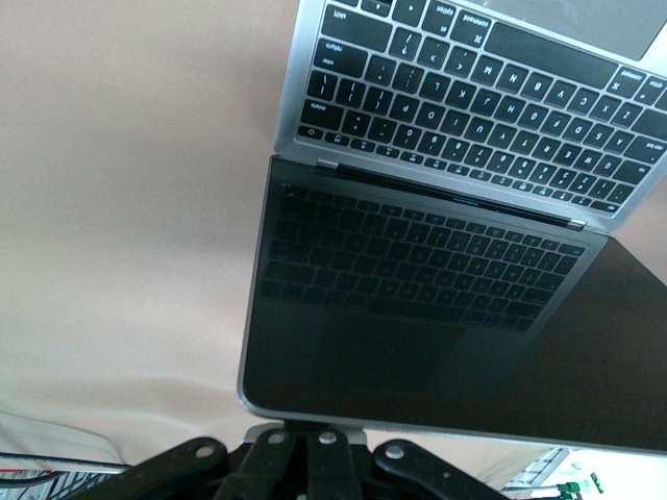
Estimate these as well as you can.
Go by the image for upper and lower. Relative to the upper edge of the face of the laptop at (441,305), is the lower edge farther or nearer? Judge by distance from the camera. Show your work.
Normal (right, down, forward): [0.26, -0.78, -0.57]
Result: nearer

